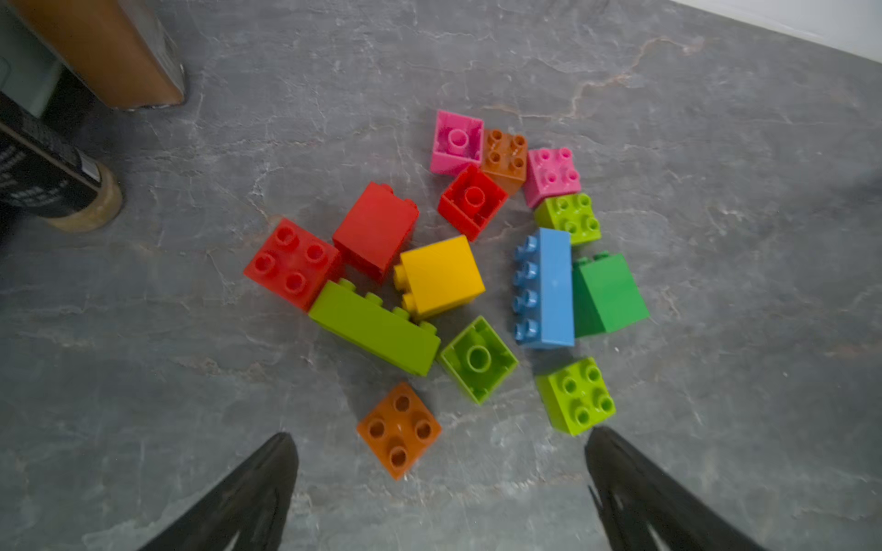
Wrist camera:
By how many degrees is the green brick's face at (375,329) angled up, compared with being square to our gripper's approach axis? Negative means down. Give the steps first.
Normal (right, down, forward): x=0.17, y=-0.25, z=-0.95
Fingers: x=-0.01, y=-0.45, z=0.89
Result: 41
